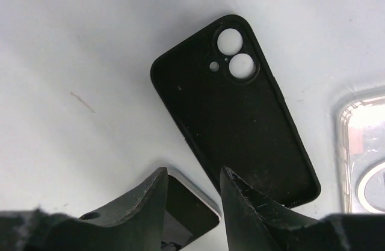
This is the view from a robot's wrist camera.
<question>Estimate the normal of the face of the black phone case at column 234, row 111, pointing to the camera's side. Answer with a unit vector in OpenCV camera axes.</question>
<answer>(-0.19, 0.30, -0.93)</answer>
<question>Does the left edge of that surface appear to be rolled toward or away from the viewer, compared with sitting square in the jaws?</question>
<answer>Away from the viewer.</answer>
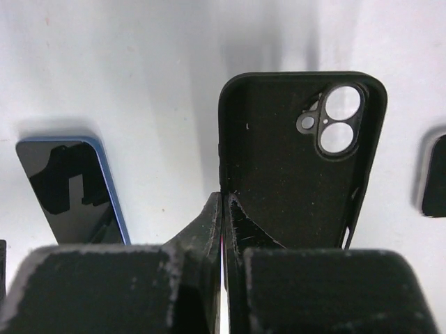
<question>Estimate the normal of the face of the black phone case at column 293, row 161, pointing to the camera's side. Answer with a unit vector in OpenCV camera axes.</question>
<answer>(0.02, 0.44, -0.90)</answer>
